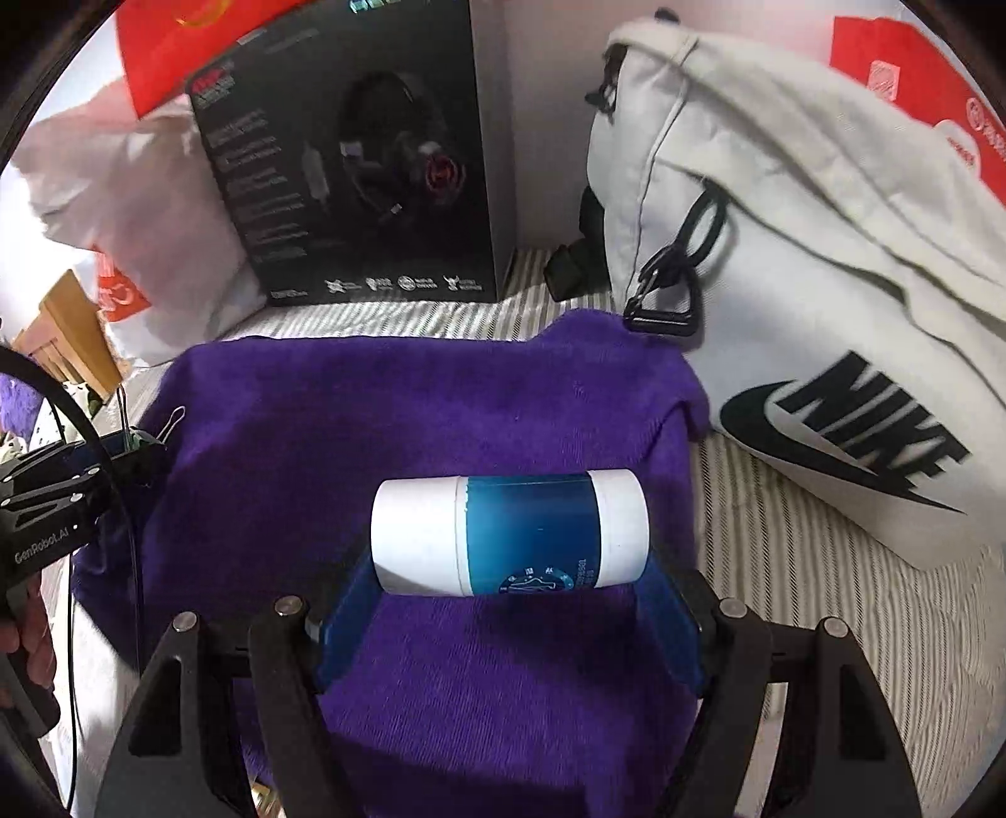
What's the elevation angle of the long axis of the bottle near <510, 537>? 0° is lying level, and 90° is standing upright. 4 deg
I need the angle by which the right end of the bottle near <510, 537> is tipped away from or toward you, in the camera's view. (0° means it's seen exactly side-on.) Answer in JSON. {"direction": "away", "degrees": 1}
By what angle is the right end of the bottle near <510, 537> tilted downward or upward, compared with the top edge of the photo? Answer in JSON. {"direction": "up", "degrees": 3}
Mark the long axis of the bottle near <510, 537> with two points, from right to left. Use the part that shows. <649, 525> and <371, 540>
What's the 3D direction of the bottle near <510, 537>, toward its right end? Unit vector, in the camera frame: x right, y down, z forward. x=1.00, y=-0.05, z=0.01
